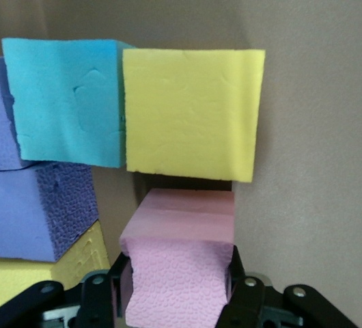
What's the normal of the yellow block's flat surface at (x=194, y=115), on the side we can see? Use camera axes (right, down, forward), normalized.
x=-0.22, y=0.27, z=-0.94
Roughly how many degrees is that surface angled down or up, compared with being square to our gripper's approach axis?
11° down
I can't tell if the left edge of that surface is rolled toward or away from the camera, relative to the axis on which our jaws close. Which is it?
Away
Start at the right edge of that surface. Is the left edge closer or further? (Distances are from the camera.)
Further
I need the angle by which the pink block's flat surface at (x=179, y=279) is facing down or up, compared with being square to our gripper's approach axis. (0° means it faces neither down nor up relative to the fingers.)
8° down
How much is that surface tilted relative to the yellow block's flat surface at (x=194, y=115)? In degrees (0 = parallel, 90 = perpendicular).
5°
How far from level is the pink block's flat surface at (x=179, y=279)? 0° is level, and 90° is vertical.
5°
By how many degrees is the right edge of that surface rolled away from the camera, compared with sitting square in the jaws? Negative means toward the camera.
-5
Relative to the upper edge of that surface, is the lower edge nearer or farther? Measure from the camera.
Farther
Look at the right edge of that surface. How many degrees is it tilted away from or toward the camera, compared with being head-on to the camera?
10° toward
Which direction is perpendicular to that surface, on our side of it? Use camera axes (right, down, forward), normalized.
x=-0.15, y=0.22, z=-0.96
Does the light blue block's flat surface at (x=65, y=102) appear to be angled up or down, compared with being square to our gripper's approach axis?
Down
